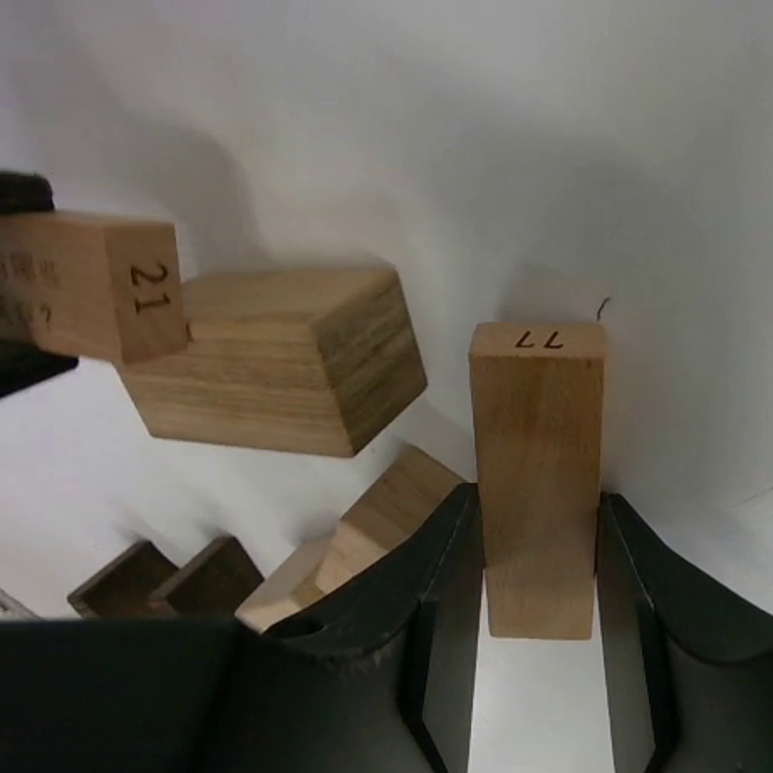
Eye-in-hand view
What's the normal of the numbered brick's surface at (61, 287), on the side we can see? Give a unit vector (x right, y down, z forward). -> x=-0.50, y=0.26, z=-0.82
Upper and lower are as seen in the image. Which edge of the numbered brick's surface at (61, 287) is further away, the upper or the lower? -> lower
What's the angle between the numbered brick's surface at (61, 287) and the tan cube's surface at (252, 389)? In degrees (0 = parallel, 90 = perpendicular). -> 15°
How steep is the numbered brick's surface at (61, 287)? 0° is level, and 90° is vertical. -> 15°
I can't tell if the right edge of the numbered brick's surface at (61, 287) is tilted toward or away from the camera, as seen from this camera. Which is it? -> toward
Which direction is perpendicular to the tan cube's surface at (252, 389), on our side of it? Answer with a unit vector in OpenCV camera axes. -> x=-0.52, y=0.49, z=-0.70
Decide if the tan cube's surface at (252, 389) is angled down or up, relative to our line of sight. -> down
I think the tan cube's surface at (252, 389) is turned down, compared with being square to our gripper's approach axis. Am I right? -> no
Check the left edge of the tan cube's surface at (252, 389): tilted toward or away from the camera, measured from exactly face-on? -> away
